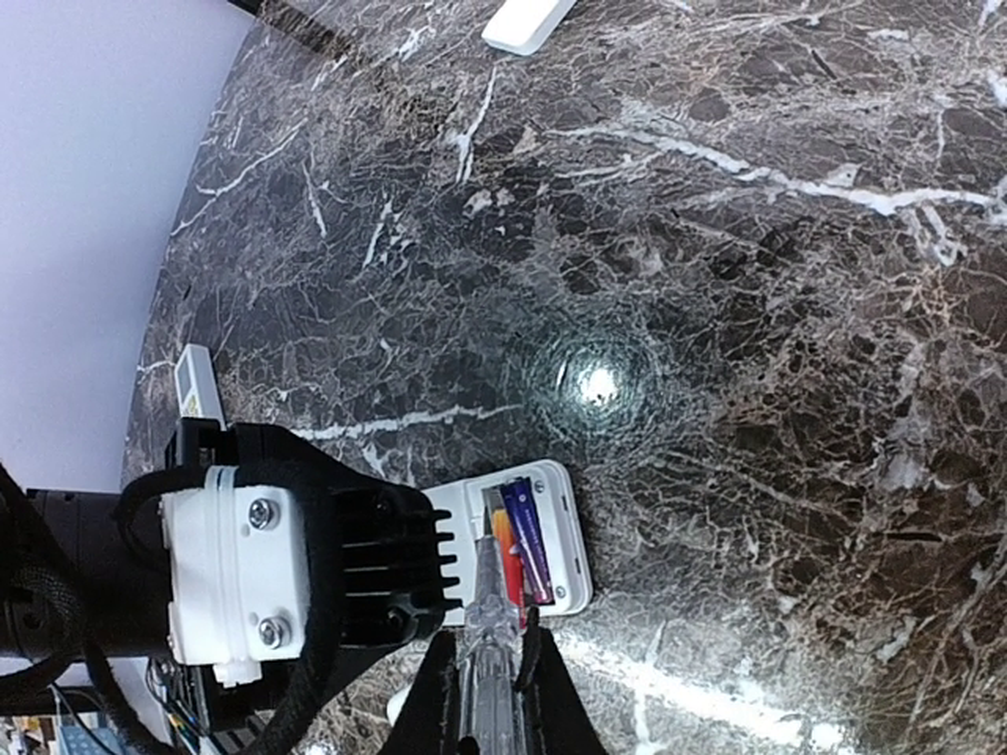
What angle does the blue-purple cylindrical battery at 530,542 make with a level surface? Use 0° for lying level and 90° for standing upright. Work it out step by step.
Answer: Ends: lower 546,604; upper 514,480
Axis, upper to lower (right, down, forward): x=0.25, y=0.90, z=-0.37
Up: x=-0.58, y=-0.17, z=-0.80
Result: 0 deg
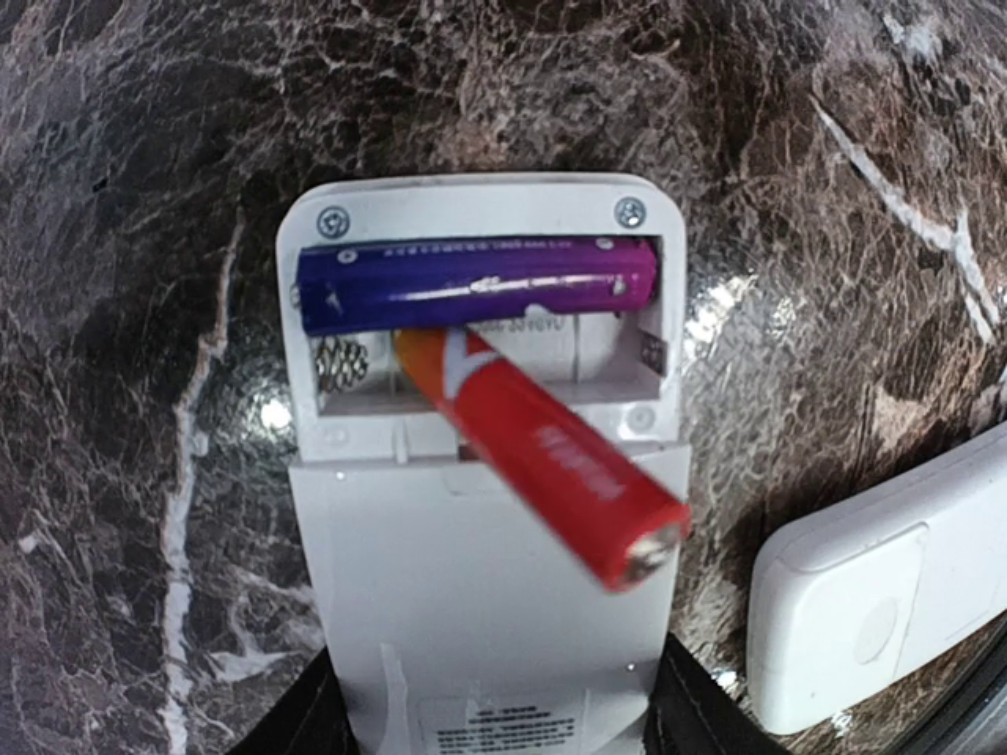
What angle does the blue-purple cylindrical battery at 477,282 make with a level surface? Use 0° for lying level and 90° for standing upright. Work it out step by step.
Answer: Ends: right 657,274; left 298,297
Axis, left to right (right, down, forward): x=0.99, y=-0.08, z=0.12
Up: x=0.08, y=0.25, z=-0.96
Result: 3 deg
